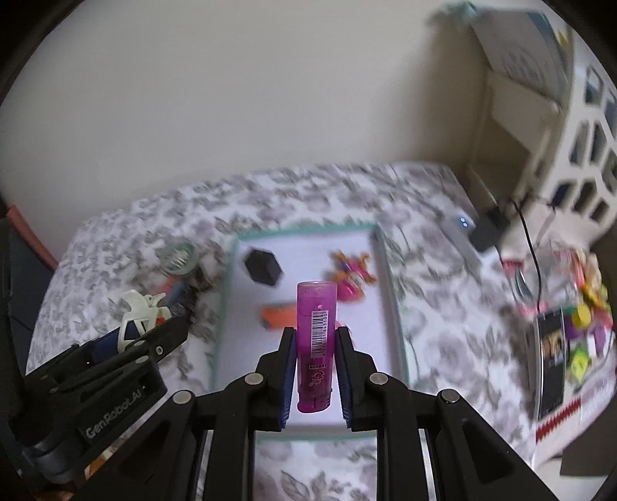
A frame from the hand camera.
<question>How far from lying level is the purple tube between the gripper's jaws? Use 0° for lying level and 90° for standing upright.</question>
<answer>41°</answer>
